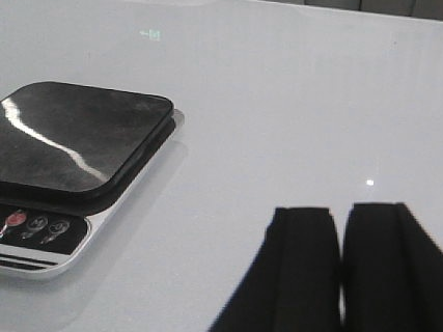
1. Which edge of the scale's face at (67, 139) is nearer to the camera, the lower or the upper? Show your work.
Normal (right, down, forward): x=-0.02, y=-0.81, z=-0.58
Result: lower
